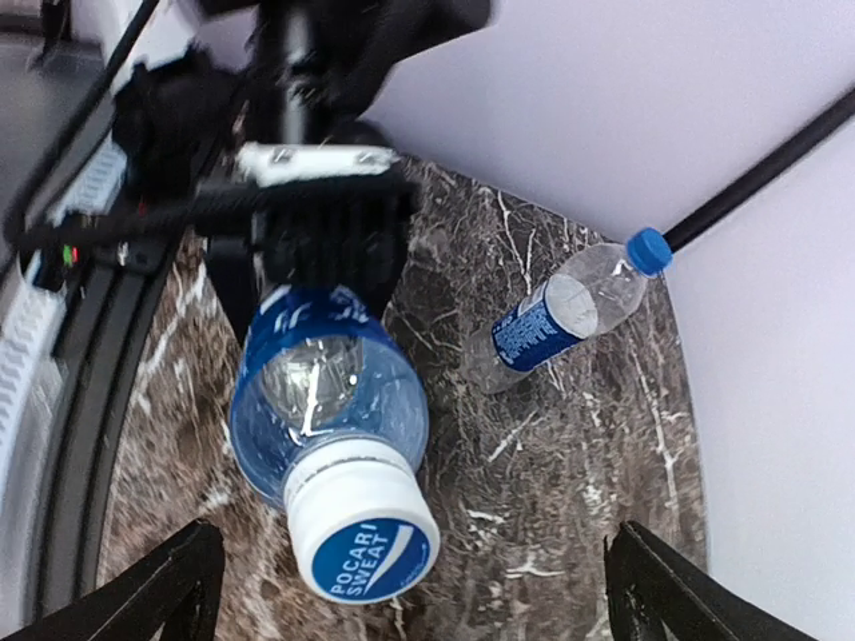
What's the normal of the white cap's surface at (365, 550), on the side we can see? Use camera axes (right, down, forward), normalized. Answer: (0.34, 0.32, -0.88)
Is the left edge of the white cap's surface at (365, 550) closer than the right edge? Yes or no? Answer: yes
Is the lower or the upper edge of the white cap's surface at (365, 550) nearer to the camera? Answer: upper
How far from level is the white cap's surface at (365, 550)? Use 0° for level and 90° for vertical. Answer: 44°
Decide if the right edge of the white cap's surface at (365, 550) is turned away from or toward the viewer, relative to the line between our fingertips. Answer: away
